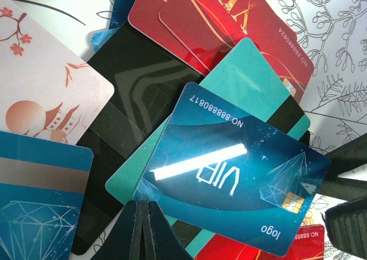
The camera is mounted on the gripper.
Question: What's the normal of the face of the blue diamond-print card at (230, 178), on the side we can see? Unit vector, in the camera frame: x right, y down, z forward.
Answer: (0.41, 0.12, -0.91)

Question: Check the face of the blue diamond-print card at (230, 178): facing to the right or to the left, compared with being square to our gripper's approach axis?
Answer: right

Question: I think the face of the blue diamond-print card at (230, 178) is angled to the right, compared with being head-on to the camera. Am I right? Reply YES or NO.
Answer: YES

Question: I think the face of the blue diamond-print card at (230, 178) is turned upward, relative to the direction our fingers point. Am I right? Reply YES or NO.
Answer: YES

